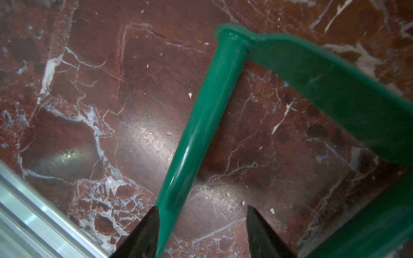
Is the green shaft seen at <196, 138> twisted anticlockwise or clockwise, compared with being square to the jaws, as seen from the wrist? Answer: clockwise
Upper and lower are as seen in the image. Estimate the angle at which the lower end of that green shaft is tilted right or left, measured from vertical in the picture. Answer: 21 deg left
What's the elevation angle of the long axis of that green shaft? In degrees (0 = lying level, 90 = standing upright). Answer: 1 deg
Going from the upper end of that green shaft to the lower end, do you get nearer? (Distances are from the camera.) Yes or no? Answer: no
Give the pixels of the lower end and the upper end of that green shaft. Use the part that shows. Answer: <151, 255> and <237, 33>
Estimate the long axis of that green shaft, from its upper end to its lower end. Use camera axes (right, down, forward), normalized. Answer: [-0.39, 0.91, 0.12]
